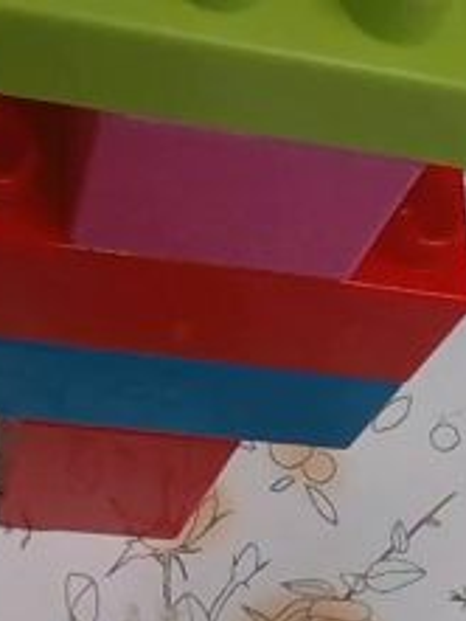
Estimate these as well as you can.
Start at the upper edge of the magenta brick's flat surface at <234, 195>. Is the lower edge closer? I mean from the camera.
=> no
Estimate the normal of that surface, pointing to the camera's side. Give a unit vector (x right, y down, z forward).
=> x=0.05, y=0.80, z=-0.60
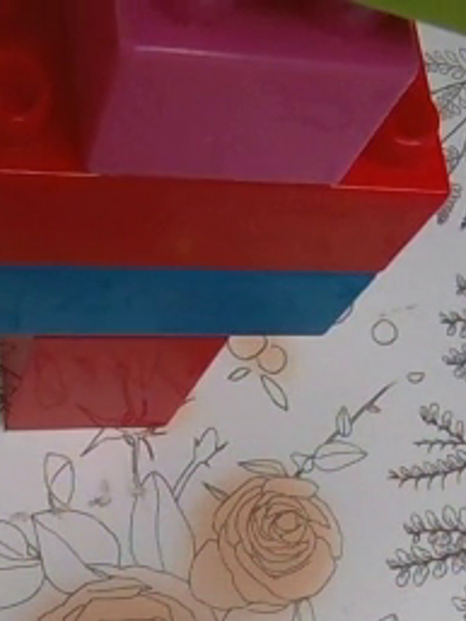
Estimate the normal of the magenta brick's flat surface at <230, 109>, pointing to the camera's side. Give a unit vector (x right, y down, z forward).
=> x=0.16, y=0.85, z=-0.51
